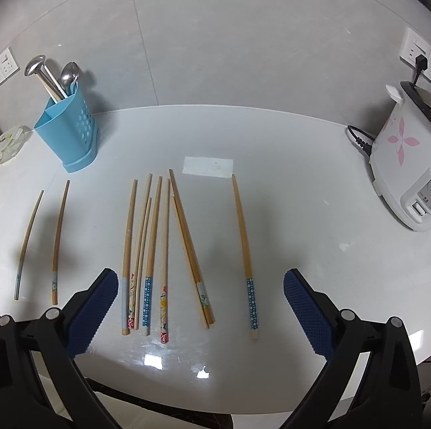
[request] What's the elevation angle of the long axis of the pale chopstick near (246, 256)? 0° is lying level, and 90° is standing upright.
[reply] 1 deg.
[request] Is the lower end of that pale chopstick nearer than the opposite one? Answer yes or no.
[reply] Yes.
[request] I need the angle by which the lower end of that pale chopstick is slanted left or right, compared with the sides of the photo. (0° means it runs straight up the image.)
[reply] Right by 8 deg.
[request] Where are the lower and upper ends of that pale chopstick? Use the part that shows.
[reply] (255, 338) and (233, 174)
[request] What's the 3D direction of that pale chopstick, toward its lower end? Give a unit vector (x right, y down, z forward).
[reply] [0.09, 0.88, -0.46]
